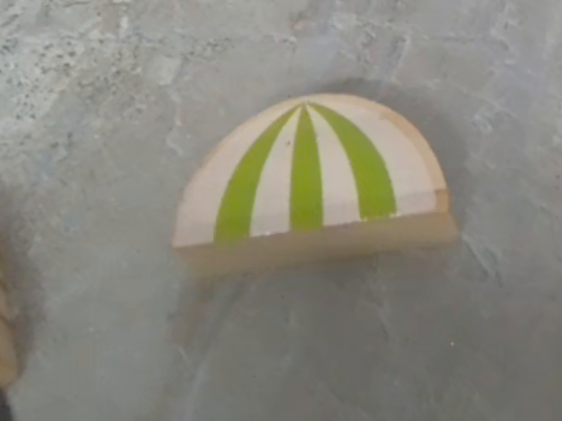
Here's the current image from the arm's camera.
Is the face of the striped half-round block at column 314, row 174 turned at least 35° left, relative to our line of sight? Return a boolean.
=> False
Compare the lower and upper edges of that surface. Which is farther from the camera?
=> The upper edge
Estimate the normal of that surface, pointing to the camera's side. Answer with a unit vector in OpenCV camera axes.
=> x=-0.27, y=-0.38, z=-0.88
